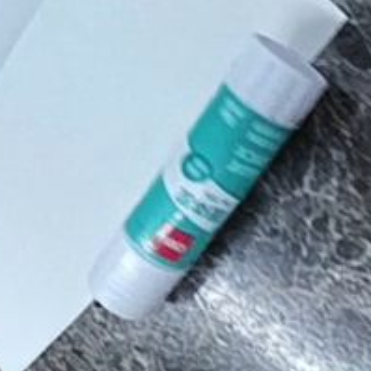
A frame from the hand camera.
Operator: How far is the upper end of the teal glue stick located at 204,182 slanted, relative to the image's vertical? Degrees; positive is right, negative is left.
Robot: 35
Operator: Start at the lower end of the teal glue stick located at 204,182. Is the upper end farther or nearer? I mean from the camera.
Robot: nearer
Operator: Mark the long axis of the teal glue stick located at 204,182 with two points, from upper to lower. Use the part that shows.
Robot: 293,51 and 110,310
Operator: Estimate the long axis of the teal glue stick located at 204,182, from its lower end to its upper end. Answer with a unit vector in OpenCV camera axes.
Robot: x=0.52, y=-0.76, z=-0.40
